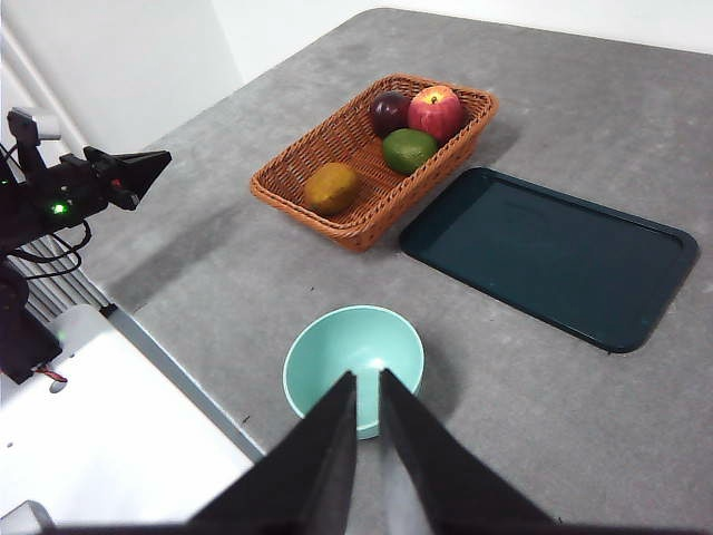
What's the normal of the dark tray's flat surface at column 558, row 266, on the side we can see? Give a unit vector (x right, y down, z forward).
x=-0.21, y=-0.66, z=-0.72
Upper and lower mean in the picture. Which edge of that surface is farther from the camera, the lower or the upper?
The upper edge.
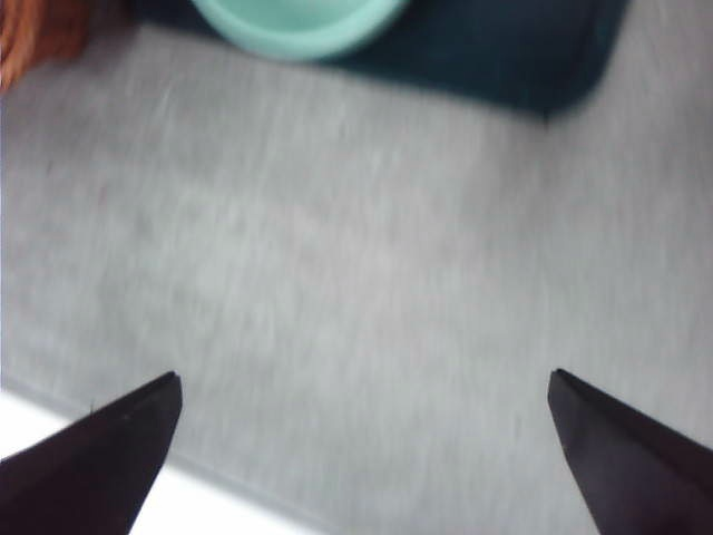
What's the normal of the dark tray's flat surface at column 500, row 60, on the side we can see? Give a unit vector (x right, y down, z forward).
x=-0.28, y=0.10, z=-0.95
